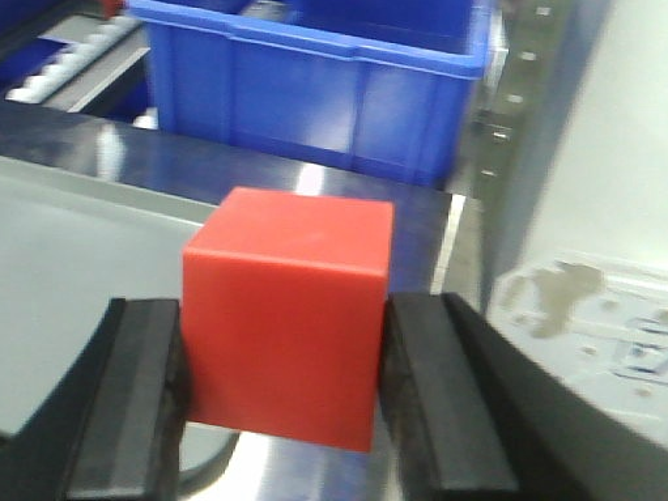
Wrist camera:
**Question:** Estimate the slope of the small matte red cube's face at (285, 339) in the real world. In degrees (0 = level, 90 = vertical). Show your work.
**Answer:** Normal (right, down, forward): x=-0.05, y=0.38, z=-0.92
Up: x=0.13, y=-0.80, z=-0.59
Result: 77°

